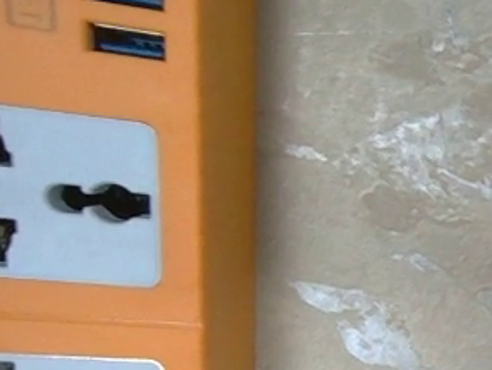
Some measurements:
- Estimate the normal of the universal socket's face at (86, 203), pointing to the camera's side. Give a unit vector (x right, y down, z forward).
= (-0.31, 0.07, -0.95)
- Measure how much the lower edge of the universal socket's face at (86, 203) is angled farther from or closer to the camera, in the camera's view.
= Farther from the camera by 6°
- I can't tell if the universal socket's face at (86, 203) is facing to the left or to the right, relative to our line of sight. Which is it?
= To the left
